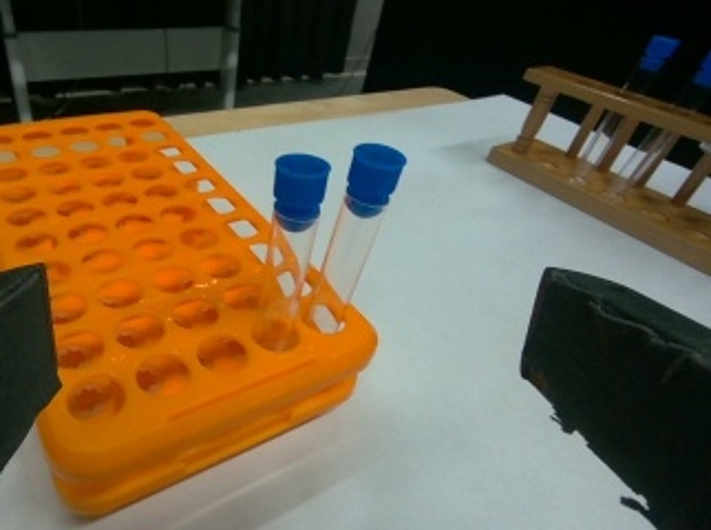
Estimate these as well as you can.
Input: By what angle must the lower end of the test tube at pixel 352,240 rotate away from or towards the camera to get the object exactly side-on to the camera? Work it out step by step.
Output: Ends: lower 319,331; upper 385,145
Axis, upper to lower (right, down, forward): (-0.27, 0.73, 0.63)
Result: Turn it towards the camera by 38°.
